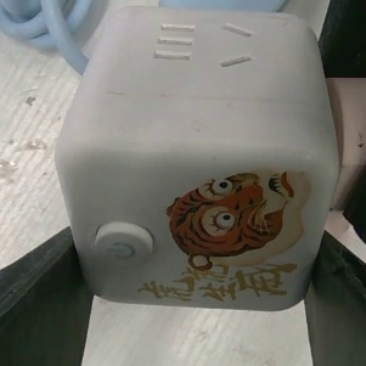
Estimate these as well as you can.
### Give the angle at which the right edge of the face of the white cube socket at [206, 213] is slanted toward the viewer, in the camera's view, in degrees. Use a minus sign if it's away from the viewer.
3

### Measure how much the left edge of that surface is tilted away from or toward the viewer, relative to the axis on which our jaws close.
1 degree away

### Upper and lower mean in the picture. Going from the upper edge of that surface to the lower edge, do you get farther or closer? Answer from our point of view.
farther

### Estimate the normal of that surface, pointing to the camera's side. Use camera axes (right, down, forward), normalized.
x=-0.07, y=0.64, z=-0.77

